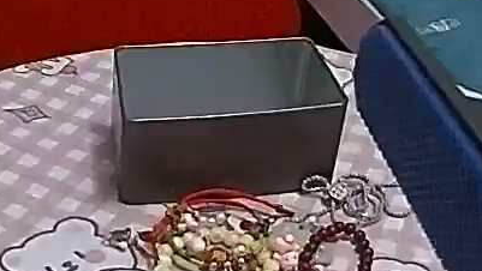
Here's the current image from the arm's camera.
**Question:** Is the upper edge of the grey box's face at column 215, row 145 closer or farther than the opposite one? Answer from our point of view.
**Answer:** closer

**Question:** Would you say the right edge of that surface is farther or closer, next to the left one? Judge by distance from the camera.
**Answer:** farther

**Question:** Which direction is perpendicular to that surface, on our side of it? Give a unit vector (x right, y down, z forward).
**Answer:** [0.22, 0.57, -0.79]

